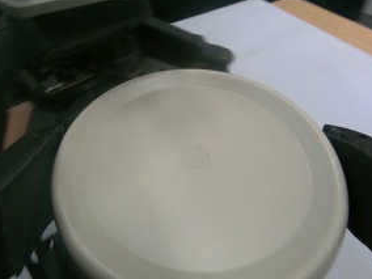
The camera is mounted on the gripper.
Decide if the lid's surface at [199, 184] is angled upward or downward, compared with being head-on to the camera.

up

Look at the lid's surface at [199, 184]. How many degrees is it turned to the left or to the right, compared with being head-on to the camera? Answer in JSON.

{"direction": "right", "degrees": 6}

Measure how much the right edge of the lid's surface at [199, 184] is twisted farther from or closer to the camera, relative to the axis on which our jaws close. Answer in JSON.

{"direction": "closer", "degrees": 1}

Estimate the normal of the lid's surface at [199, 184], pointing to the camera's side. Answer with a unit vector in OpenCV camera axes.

(0.05, -0.57, -0.82)

